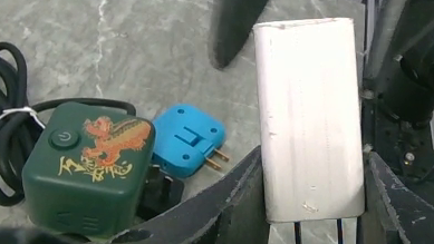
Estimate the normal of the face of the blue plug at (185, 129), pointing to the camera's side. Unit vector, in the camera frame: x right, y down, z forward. (0.14, -0.68, -0.72)
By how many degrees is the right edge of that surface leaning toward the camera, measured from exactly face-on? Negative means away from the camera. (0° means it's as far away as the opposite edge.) -7
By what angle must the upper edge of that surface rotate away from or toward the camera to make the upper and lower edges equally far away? turn it toward the camera by 42 degrees
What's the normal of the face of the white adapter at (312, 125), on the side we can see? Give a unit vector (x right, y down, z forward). (-0.25, 0.07, -0.97)
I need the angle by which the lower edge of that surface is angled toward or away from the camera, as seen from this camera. away by 5 degrees
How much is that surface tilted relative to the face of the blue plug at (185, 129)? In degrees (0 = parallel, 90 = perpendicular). 52 degrees
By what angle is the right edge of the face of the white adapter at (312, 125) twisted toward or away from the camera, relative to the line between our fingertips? away by 1 degree
